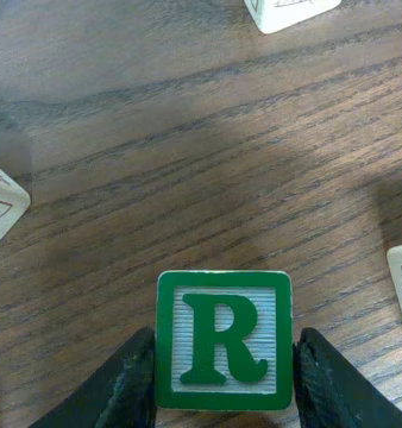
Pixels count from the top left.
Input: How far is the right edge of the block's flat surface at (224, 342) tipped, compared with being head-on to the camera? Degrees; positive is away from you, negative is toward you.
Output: 0
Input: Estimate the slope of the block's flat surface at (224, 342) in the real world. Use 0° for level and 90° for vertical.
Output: 1°
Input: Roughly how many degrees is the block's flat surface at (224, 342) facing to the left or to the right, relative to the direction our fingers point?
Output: 0°
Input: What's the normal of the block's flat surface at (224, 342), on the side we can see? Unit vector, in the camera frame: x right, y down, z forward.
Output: x=-0.05, y=-0.14, z=-0.99
